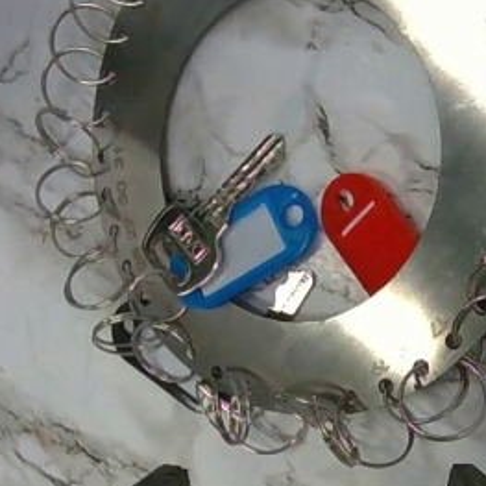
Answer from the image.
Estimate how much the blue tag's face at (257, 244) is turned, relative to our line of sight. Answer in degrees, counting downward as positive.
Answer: -4
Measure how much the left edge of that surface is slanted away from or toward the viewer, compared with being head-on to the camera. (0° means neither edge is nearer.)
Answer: away by 32°
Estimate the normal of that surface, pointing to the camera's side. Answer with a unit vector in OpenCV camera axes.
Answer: x=-0.54, y=-0.07, z=-0.84
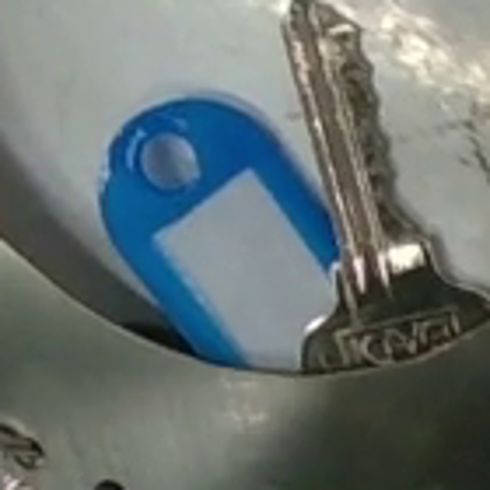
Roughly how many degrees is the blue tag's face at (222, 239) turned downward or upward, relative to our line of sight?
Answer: down by 11°
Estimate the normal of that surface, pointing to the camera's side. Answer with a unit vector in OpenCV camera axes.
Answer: x=-0.26, y=0.19, z=-0.95
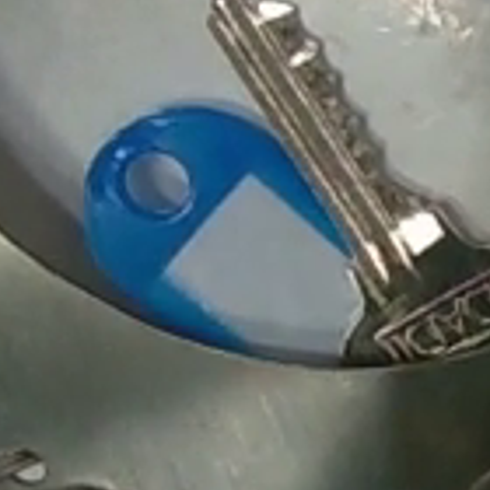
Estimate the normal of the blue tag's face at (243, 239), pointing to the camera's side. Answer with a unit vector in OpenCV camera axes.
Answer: x=-0.27, y=0.38, z=-0.89
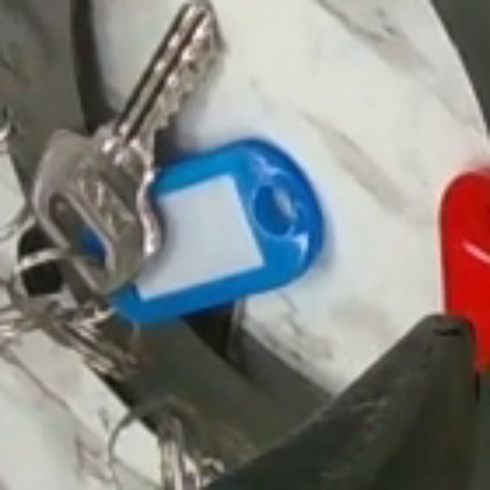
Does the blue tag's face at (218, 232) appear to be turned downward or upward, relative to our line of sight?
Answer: down
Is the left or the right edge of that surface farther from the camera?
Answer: left
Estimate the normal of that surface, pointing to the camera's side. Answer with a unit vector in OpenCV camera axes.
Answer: x=-0.69, y=0.33, z=-0.64
